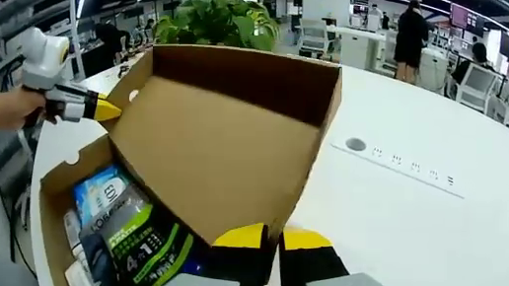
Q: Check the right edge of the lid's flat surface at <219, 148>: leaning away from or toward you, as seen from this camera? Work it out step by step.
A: Normal (right, down, forward): x=-0.29, y=-0.46, z=-0.84
Result: Toward
